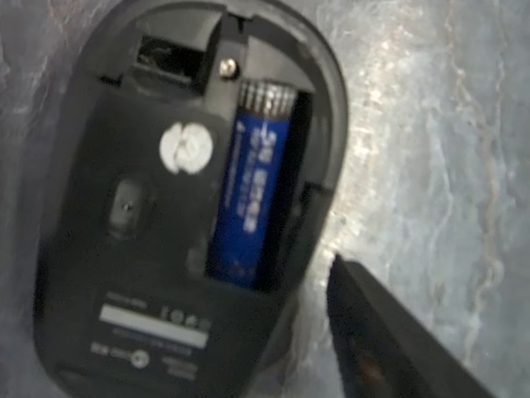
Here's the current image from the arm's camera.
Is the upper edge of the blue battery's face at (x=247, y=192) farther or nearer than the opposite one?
Nearer.
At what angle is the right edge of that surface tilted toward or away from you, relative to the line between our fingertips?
0 degrees.
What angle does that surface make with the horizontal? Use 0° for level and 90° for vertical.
8 degrees.
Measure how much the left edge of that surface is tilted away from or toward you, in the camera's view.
12 degrees toward.
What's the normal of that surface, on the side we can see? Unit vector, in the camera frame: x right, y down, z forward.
(0.23, 0.31, -0.92)
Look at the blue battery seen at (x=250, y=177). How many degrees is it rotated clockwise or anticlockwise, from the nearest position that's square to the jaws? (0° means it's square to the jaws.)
14 degrees clockwise.
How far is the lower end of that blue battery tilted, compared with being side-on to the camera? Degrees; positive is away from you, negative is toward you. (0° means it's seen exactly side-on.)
13
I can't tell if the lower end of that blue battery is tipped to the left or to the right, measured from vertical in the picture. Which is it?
Left.
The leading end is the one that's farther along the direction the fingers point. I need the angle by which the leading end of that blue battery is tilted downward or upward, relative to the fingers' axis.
63 degrees up.
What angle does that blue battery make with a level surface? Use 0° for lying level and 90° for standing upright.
7 degrees.
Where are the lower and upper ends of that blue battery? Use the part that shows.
(x=229, y=283) and (x=269, y=80)
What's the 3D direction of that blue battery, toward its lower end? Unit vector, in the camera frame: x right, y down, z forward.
(-0.24, 0.94, 0.25)
